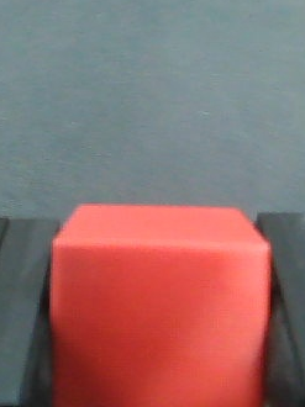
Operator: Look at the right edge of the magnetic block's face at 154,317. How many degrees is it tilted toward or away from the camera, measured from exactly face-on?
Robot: toward by 1 deg
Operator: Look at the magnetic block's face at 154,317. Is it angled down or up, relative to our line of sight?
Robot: down
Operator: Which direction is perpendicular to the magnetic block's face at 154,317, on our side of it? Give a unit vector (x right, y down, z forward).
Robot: x=-0.03, y=0.25, z=-0.97
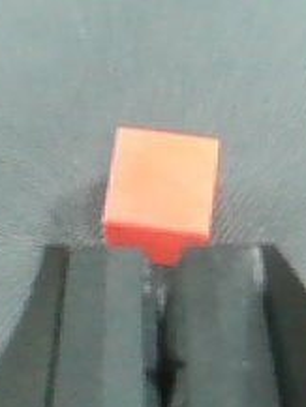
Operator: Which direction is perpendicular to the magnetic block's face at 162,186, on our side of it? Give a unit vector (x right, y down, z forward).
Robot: x=0.04, y=-0.45, z=-0.89
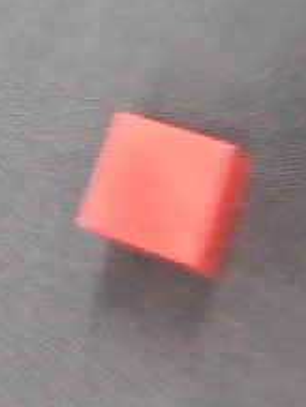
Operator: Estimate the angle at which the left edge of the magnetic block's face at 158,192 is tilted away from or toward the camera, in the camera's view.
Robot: away by 12 deg
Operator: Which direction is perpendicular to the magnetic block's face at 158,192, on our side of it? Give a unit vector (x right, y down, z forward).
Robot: x=-0.21, y=-0.20, z=-0.96
